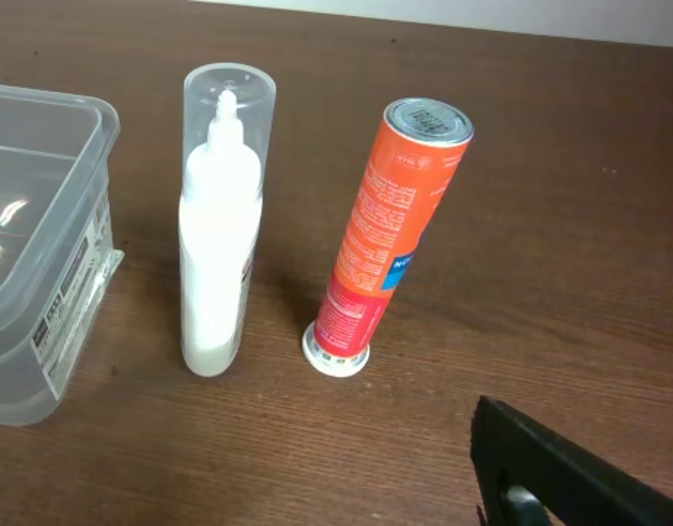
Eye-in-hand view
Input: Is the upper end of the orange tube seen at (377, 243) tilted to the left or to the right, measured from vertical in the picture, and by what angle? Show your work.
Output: Ends: upper (435, 100); lower (324, 374)
Result: Right by 22 degrees
